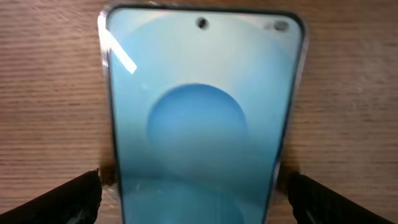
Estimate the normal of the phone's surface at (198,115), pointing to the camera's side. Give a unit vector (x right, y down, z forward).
x=-0.03, y=0.31, z=-0.95
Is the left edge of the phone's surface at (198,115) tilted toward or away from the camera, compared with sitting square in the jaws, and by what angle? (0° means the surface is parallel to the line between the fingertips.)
2 degrees away from the camera
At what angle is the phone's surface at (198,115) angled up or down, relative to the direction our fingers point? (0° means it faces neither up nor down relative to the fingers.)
8 degrees up
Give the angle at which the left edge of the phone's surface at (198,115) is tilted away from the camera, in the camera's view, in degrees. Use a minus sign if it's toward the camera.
2
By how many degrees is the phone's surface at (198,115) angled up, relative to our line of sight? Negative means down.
-19
